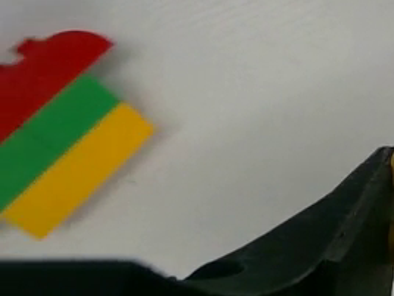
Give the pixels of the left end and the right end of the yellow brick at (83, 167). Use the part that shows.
(19, 226) and (139, 114)
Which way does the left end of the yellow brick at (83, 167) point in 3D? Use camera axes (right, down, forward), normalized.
(-0.68, 0.74, -0.03)
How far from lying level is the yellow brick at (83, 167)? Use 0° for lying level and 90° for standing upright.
0°
